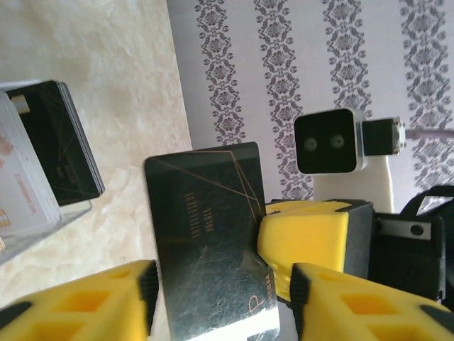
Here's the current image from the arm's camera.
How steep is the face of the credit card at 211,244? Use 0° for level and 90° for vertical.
37 degrees

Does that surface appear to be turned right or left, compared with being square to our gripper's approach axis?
Right

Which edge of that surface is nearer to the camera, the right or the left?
The left edge

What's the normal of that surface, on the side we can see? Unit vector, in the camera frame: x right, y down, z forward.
[0.61, 0.06, -0.79]

